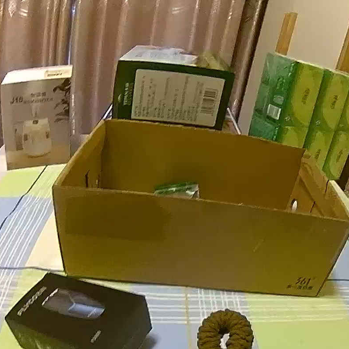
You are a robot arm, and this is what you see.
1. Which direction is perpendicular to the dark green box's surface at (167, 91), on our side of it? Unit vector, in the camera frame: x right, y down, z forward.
x=0.01, y=0.46, z=-0.89
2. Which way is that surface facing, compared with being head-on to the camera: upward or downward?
down
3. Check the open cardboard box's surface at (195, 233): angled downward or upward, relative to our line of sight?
down
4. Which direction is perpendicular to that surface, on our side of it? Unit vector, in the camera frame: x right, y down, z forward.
x=-0.05, y=0.47, z=-0.88
